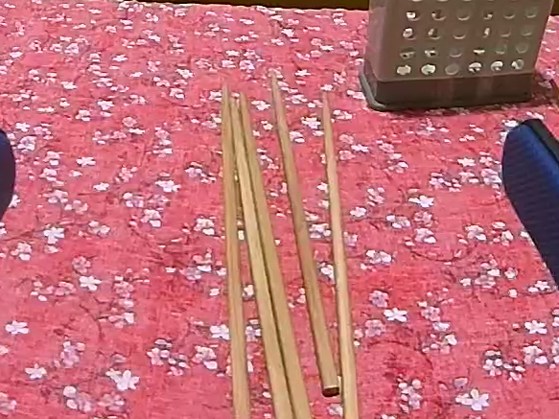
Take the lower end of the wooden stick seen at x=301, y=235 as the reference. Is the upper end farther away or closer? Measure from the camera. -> farther away
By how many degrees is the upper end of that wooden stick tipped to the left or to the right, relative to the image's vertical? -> to the left by 10°
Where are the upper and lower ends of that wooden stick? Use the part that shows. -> x=272, y=72 and x=331, y=395
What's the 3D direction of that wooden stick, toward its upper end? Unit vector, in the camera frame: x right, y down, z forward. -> [-0.10, -0.70, 0.71]
